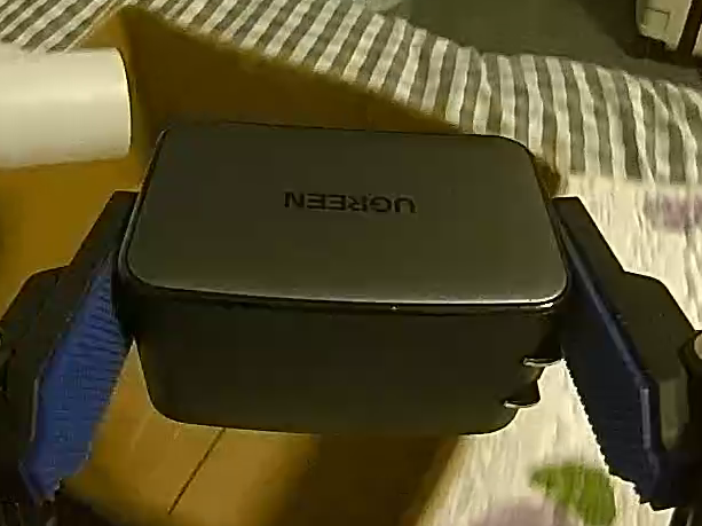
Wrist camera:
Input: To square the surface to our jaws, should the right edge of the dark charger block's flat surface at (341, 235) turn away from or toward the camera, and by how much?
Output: Turn it 4 degrees toward the camera.
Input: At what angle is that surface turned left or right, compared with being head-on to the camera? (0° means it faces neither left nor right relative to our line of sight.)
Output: 5 degrees right.
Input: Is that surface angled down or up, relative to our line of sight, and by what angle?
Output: 38 degrees up.
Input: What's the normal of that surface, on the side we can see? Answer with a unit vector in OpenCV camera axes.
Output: (0.08, -0.58, -0.81)
